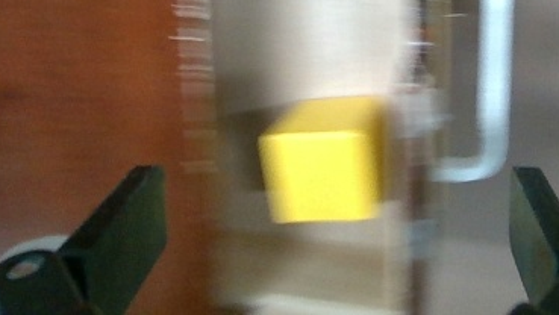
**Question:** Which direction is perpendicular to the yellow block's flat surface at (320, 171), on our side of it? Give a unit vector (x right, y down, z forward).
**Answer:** x=-0.26, y=0.45, z=-0.86

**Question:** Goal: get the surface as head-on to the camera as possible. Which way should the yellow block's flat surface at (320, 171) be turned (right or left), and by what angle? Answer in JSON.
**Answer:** {"turn": "right", "degrees": 13}

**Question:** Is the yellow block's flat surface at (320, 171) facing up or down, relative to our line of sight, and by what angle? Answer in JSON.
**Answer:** {"direction": "down", "degrees": 29}

